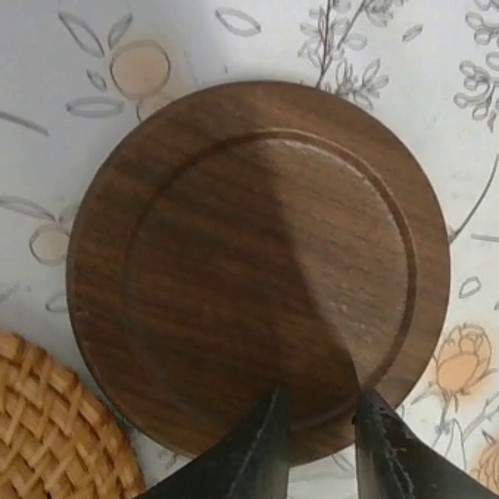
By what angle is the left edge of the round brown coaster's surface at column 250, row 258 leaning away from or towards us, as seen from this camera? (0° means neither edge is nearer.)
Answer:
Towards by 8°.
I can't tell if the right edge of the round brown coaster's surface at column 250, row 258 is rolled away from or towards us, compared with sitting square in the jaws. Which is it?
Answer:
Away.
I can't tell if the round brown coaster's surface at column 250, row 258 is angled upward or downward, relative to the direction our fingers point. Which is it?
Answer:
Up.
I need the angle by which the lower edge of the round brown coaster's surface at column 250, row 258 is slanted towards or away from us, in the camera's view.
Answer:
Away by 6°.
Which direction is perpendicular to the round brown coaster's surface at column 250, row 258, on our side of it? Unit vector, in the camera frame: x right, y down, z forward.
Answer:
x=0.13, y=0.09, z=-0.99
